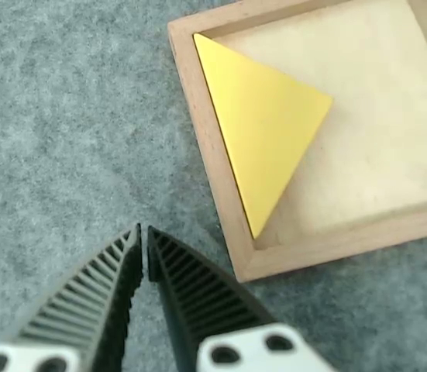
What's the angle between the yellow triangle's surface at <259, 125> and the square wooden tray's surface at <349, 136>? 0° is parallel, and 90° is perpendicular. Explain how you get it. Normal (right, down, forward): x=-0.01, y=-0.20, z=-0.98
Other normal: x=-0.01, y=-0.21, z=-0.98
Result: 1°
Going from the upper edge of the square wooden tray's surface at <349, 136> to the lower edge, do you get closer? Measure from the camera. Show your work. Normal (right, down, forward): x=-0.01, y=-0.21, z=-0.98
Result: Yes
